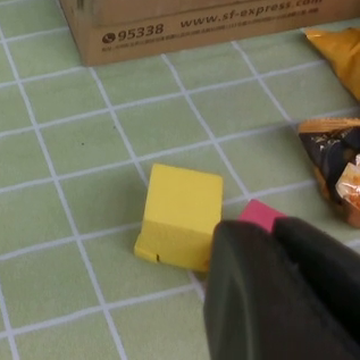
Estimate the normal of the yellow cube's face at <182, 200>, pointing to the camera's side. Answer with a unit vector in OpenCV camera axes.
[0.14, -0.56, -0.82]

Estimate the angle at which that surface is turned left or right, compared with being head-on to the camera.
Right by 10 deg

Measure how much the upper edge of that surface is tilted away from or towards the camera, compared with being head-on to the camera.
Away by 33 deg

